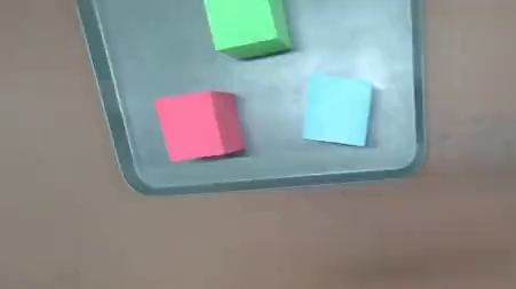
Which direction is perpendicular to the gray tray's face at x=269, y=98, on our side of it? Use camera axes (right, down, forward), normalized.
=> x=-0.29, y=0.07, z=-0.96
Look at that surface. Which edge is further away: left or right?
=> left
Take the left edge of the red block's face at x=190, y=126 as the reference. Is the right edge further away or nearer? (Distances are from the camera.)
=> nearer
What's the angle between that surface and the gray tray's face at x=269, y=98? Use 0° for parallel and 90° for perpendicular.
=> 6°
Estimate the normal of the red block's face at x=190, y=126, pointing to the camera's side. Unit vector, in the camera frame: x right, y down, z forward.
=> x=-0.28, y=0.17, z=-0.95
